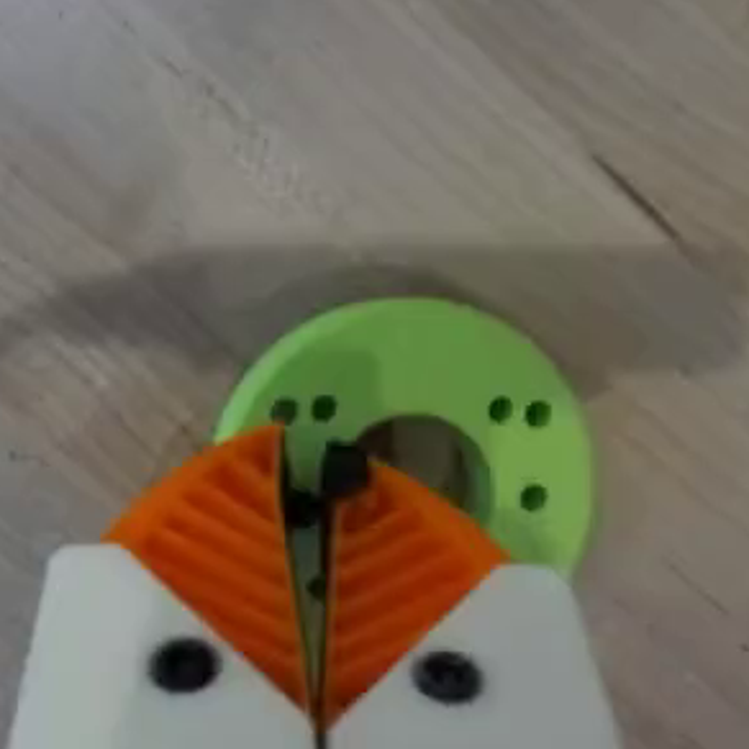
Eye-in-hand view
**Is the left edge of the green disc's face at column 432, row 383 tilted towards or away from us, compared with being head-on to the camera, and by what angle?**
Towards by 11 degrees

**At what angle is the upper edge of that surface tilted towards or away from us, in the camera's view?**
Towards by 4 degrees

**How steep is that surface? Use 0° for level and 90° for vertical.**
1 degree

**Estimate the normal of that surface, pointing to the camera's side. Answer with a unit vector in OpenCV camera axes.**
x=0.13, y=0.05, z=-0.99

